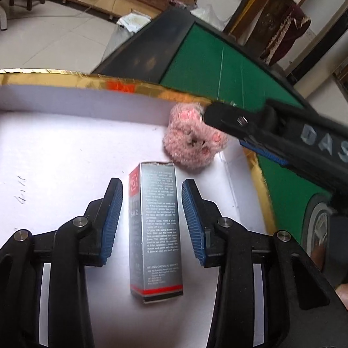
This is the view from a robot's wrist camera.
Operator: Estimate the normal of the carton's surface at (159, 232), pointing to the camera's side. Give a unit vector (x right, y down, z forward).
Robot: x=0.38, y=-0.32, z=-0.87
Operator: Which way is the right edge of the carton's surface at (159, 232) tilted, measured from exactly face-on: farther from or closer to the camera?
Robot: Farther
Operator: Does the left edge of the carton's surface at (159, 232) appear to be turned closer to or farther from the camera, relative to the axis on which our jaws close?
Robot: Closer
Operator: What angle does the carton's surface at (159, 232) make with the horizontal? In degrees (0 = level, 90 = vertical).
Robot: 8 deg
